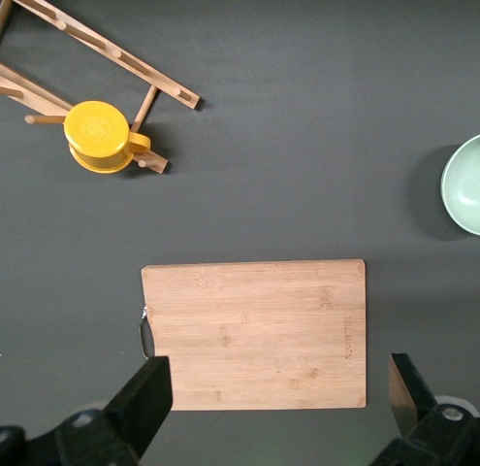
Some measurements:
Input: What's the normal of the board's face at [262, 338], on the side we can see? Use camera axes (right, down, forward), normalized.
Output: (-0.20, 0.19, -0.96)
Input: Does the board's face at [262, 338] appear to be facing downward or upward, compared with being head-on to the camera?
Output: Down
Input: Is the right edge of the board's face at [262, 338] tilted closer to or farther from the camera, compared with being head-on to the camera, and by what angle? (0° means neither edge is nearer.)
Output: 9° closer
